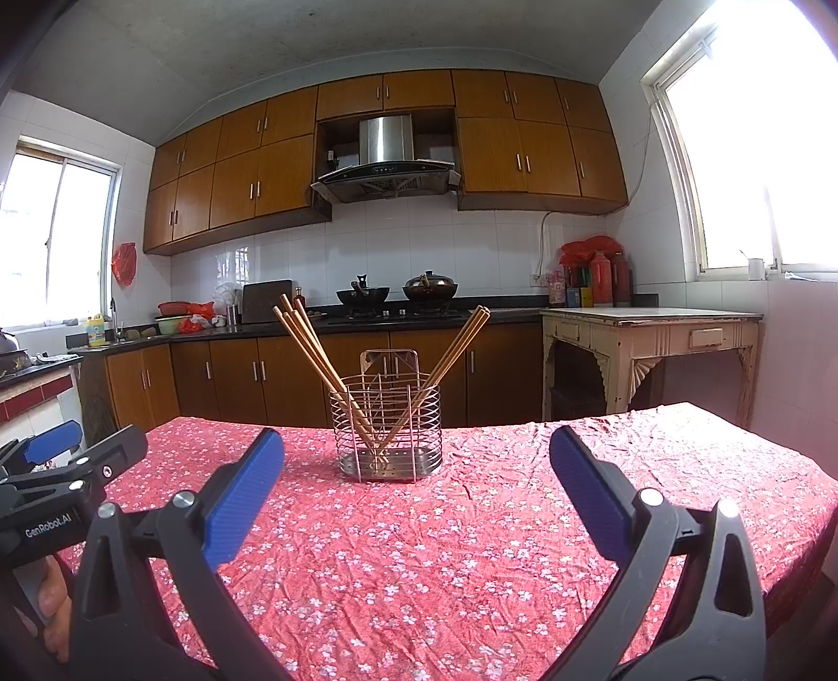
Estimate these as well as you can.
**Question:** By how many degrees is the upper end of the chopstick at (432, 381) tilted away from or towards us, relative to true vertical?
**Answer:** Towards by 5°

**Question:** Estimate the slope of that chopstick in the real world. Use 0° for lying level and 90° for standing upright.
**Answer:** 53°

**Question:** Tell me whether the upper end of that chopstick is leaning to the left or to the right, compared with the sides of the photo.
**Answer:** Right

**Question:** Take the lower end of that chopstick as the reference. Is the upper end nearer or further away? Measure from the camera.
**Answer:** Nearer

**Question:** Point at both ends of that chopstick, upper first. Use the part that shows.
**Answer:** (486, 307) and (377, 453)

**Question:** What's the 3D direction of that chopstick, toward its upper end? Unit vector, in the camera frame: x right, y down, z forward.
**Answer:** [0.57, -0.80, -0.18]

